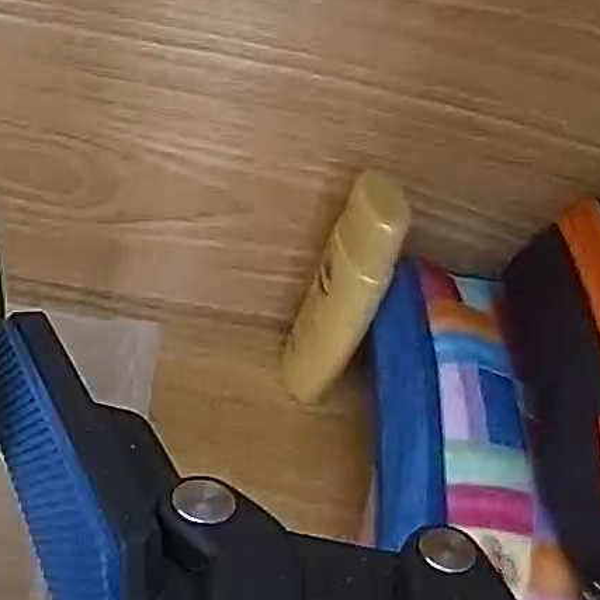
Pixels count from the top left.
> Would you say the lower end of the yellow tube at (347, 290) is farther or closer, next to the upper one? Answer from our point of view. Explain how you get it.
Ends: lower (295, 399); upper (392, 178)
Axis, upper to lower (right, down, forward): (-0.31, 0.74, 0.59)
Result: Farther
